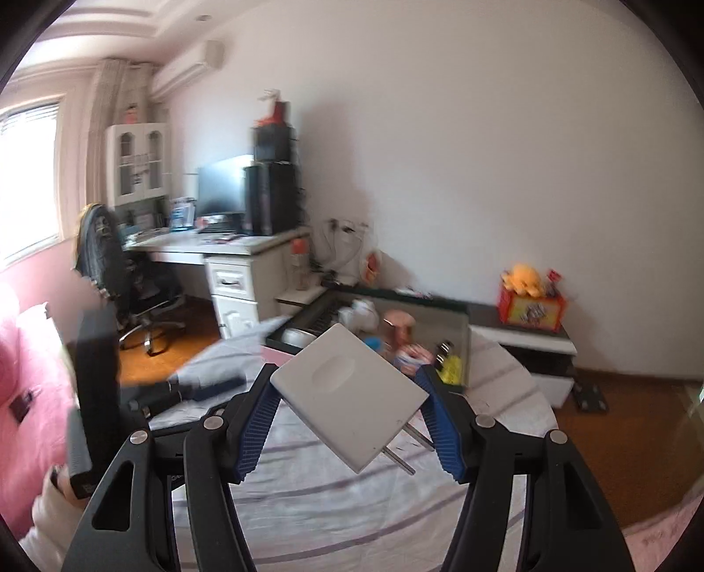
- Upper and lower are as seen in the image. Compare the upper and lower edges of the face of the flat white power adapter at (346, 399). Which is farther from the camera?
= upper
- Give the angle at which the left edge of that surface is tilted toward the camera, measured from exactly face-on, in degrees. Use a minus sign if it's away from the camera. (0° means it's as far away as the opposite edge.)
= 0
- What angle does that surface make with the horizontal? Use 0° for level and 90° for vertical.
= 27 deg
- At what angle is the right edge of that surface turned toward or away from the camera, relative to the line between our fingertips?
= 0 deg
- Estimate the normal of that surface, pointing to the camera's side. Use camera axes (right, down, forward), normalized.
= x=0.01, y=-0.66, z=-0.75
